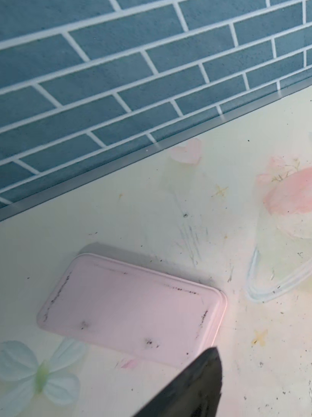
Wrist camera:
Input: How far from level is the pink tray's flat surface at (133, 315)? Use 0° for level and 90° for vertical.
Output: 0°
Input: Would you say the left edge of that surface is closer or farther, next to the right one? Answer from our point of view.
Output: farther
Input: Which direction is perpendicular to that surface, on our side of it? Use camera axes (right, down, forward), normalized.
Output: x=-0.45, y=-0.41, z=-0.80
